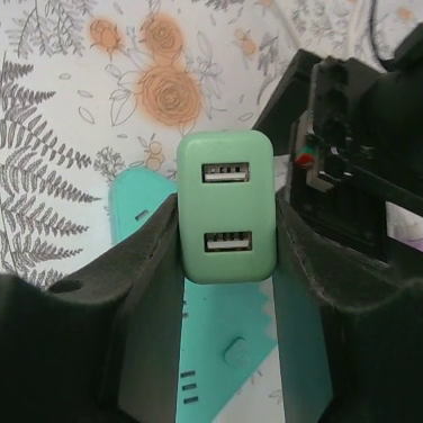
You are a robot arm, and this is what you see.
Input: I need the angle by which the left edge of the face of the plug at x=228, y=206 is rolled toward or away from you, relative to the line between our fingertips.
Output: 1° away from me
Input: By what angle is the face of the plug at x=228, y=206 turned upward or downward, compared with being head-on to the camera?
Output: 4° downward
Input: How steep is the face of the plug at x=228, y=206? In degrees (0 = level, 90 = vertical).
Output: 31°
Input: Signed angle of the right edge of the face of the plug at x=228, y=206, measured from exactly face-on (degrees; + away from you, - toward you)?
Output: -2
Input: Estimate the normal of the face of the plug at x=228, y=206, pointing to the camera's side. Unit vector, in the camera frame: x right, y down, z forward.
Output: x=-0.08, y=0.09, z=-0.99
